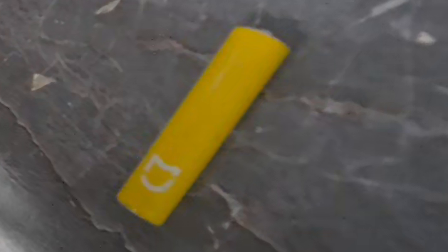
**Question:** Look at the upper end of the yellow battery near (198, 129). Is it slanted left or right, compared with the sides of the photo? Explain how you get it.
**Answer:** Ends: upper (268, 33); lower (136, 214)
Result: right

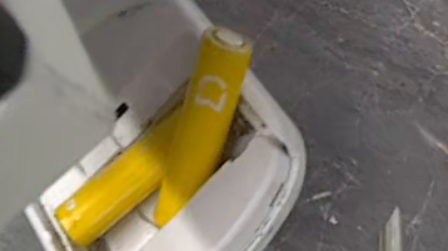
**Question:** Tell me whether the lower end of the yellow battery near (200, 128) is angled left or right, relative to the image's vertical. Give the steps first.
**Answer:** Ends: lower (165, 227); upper (234, 32)
Result: left

